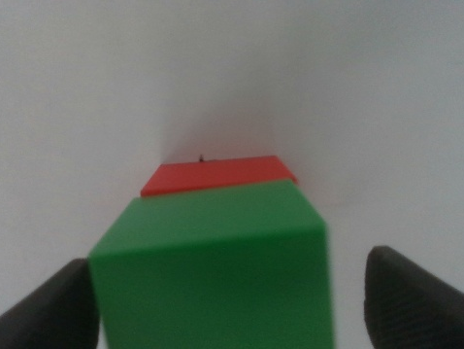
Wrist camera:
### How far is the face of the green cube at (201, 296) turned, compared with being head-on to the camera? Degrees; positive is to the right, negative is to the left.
3

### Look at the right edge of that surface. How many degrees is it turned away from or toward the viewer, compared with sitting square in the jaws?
6° away

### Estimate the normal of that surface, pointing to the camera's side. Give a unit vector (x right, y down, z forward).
x=0.12, y=0.04, z=-0.99

